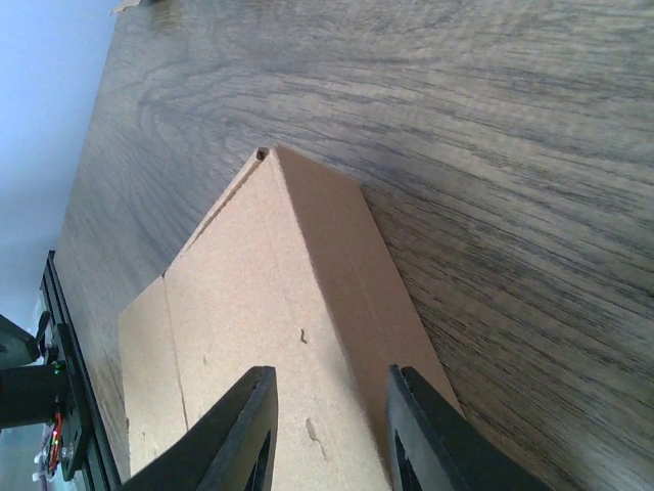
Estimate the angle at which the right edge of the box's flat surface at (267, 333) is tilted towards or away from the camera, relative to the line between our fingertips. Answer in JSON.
{"direction": "towards", "degrees": 44}

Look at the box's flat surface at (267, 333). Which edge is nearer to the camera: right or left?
right

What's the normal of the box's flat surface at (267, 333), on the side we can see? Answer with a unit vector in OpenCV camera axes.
(-0.70, -0.12, -0.71)

